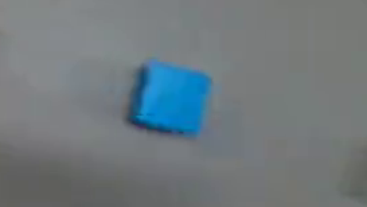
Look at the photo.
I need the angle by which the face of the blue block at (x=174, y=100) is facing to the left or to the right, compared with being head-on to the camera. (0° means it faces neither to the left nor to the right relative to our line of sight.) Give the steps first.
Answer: Normal (right, down, forward): [0.22, -0.03, -0.98]
Result: 12 degrees right
